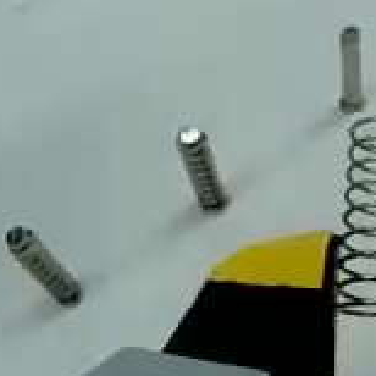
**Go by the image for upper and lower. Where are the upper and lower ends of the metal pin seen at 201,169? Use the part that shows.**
186,127 and 217,210

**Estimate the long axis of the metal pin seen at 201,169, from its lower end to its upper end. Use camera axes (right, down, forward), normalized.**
x=-0.24, y=-0.60, z=-0.76

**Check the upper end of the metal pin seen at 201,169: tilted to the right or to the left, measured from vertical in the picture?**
to the left

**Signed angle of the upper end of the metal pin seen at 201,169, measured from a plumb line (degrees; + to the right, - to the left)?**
1

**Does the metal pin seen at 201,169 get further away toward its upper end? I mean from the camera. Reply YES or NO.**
NO

